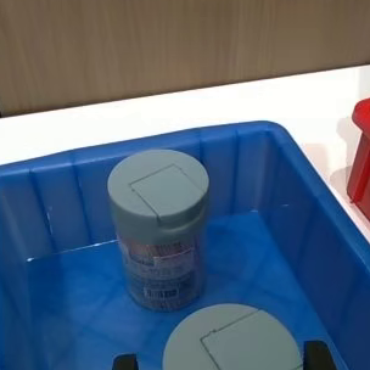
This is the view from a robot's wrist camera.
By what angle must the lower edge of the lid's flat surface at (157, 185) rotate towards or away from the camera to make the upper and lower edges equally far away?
Turn it 47 degrees away from the camera.
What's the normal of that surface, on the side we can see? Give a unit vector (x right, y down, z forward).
[0.02, -0.74, -0.68]
